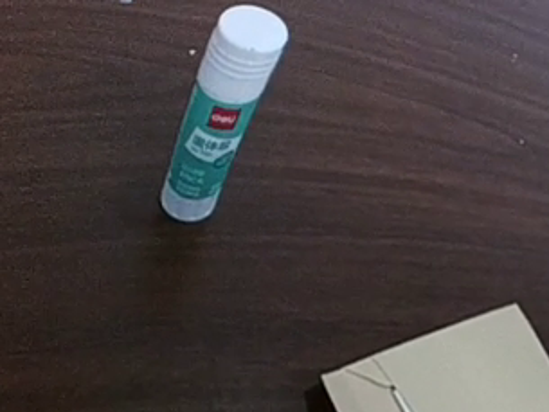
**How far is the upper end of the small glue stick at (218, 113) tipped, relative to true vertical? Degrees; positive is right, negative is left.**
-1

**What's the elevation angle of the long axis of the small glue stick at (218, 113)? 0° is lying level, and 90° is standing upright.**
88°.

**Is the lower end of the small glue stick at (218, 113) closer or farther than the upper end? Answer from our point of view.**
Farther.

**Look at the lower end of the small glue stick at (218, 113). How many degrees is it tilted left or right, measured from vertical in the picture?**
20° left.

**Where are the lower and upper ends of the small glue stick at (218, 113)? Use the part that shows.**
(185, 221) and (261, 8)

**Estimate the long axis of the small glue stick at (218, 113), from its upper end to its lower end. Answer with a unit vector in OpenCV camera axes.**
[-0.28, 0.62, 0.73]

